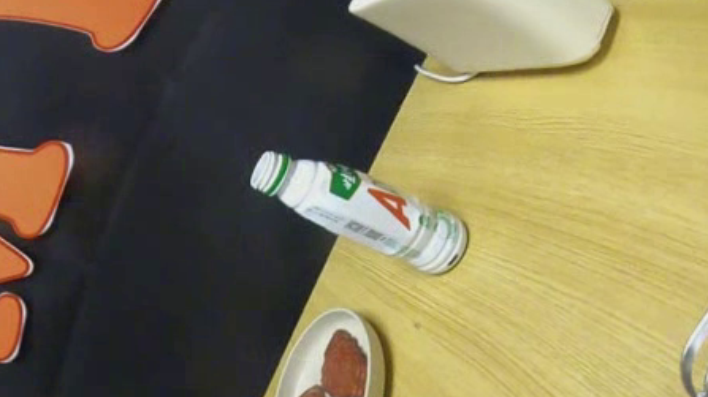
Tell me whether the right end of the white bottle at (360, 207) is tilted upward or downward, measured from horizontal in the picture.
Downward
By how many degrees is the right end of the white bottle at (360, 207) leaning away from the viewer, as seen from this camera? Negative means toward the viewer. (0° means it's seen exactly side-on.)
16
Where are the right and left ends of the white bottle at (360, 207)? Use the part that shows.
(460, 255) and (256, 165)
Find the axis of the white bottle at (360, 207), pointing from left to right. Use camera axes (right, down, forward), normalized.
[0.87, 0.43, 0.25]
